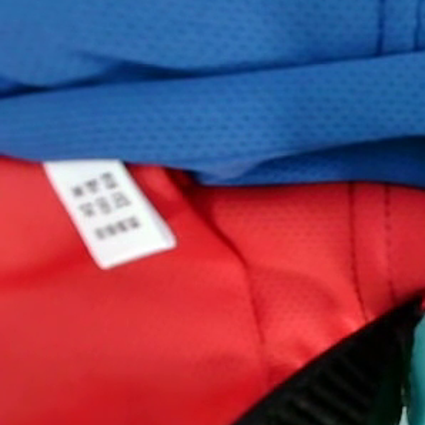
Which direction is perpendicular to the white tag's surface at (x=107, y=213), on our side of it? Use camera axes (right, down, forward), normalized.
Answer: x=-0.40, y=0.26, z=-0.88
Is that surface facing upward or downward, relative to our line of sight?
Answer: Downward.
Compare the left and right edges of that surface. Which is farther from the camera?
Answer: The left edge.
